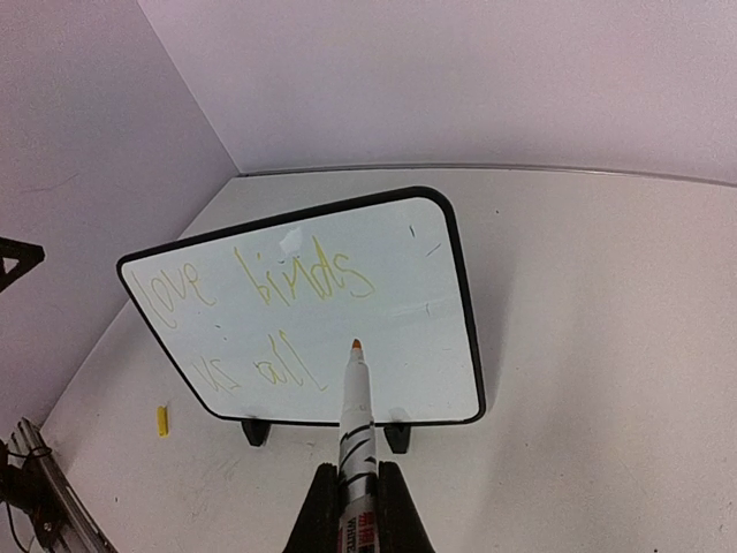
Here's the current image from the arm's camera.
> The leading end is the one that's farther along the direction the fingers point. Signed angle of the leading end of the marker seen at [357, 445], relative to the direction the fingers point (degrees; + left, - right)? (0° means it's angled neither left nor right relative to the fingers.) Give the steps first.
Ends: upper [356, 339]; lower [358, 552]
Axis, lower to upper (right, down, forward): (-0.03, -0.42, 0.91)
Fingers: (-0.02, -0.44, 0.90)
Result: 0
